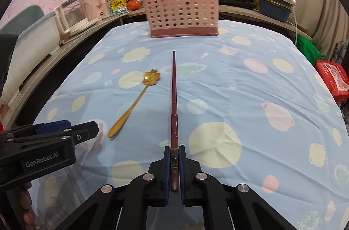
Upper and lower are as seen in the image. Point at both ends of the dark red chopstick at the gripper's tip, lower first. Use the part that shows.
(175, 191) and (173, 50)

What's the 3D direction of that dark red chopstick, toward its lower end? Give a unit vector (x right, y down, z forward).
(0.01, 0.78, -0.63)

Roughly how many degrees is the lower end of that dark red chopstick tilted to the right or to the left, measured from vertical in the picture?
0 degrees

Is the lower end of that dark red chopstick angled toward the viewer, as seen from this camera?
yep

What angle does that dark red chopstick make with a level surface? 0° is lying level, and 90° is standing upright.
2 degrees

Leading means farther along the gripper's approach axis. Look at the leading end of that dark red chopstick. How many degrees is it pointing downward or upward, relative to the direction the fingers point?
37 degrees upward

